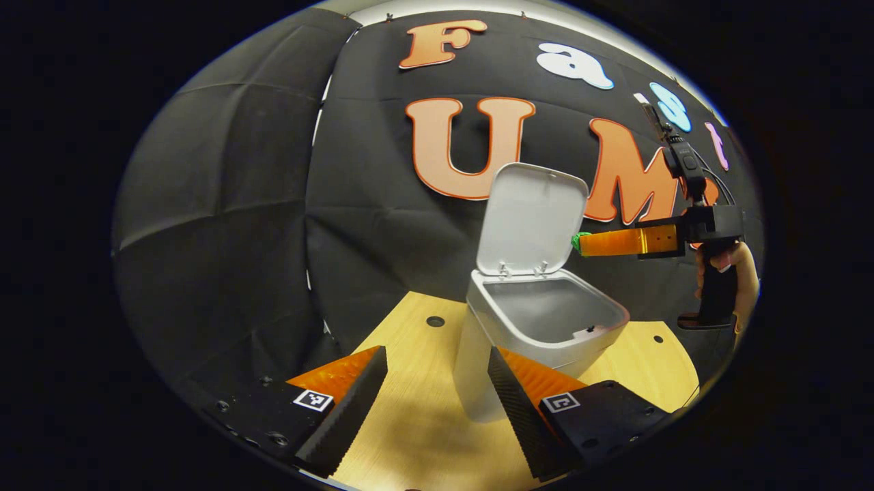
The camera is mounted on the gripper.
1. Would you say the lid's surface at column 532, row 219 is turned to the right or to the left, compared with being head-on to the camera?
Right
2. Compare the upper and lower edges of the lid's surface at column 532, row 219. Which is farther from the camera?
Lower
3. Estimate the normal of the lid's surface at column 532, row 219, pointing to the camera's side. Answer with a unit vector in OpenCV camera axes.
(0.19, 0.41, -0.89)
